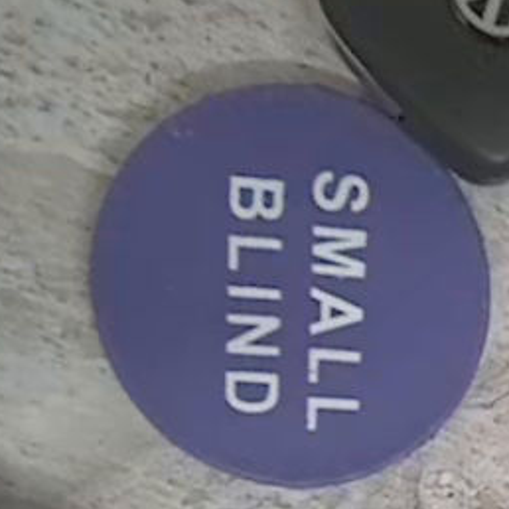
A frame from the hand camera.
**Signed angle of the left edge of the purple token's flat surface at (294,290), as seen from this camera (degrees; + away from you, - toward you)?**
-2

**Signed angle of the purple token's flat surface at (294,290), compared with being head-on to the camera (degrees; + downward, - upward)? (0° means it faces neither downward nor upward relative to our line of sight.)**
4

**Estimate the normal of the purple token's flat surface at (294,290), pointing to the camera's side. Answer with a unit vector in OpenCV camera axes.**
x=0.01, y=0.05, z=-1.00

